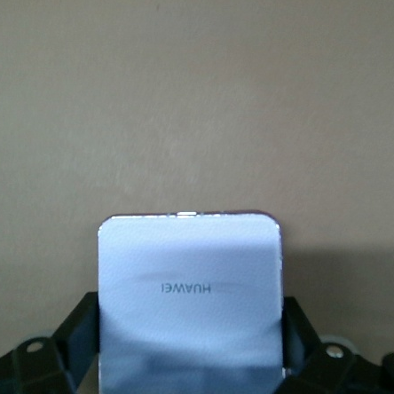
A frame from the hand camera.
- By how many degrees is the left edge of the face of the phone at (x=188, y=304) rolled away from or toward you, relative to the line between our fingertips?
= 3° away
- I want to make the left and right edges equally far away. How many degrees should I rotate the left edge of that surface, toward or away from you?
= turn it 8° toward me
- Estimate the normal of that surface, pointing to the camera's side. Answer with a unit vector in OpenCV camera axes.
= (-0.11, -0.06, -0.99)
